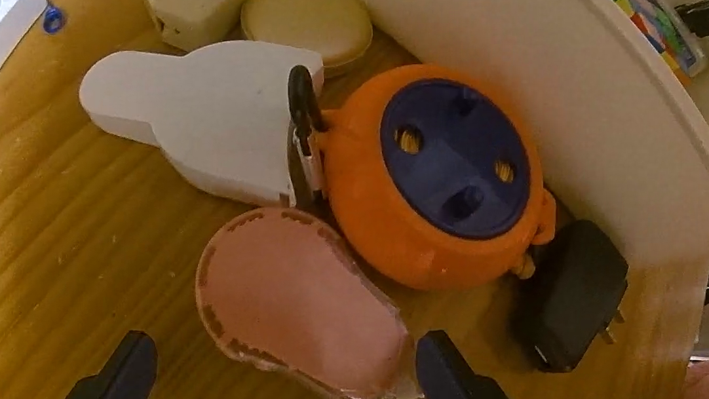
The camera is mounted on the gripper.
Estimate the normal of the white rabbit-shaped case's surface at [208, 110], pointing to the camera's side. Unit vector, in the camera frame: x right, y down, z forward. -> [0.14, -0.32, -0.94]
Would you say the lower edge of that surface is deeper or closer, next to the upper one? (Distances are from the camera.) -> Closer.
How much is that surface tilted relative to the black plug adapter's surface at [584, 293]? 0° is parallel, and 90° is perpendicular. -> 5°.
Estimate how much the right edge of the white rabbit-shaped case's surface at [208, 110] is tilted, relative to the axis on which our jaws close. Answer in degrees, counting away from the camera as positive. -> -3
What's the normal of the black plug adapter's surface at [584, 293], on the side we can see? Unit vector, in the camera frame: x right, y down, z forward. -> [0.13, -0.40, -0.91]
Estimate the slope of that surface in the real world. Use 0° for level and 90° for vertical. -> 9°.
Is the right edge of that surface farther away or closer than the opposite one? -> Farther away.
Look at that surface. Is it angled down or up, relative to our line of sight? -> Up.
